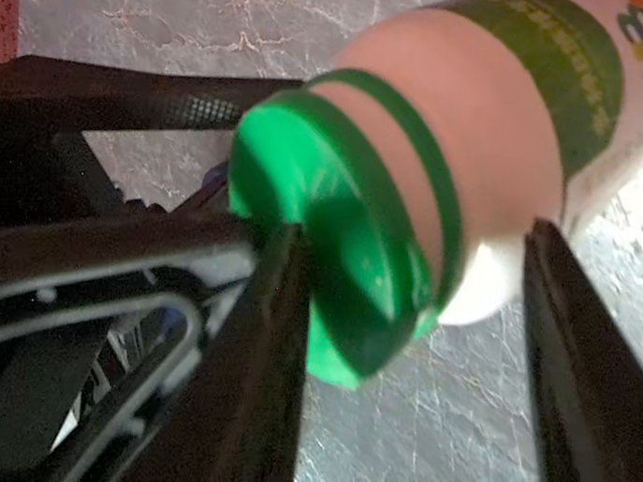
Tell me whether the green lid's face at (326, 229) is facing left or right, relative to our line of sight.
left
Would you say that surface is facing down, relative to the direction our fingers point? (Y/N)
N
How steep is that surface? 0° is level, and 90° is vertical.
6°
